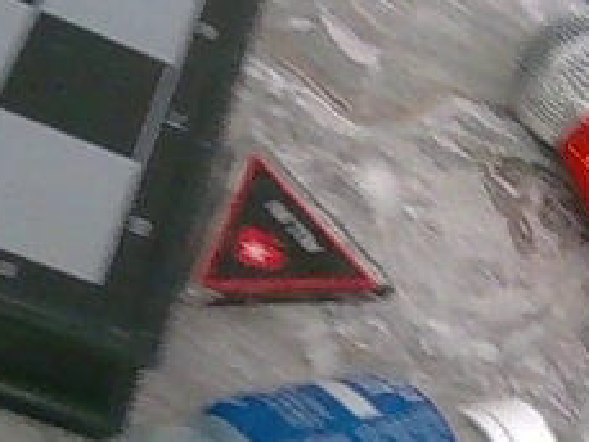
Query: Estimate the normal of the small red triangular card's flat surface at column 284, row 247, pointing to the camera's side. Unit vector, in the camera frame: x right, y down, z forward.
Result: (0.36, -0.58, -0.73)
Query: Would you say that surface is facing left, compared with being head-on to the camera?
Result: no
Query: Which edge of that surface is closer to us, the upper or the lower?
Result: lower
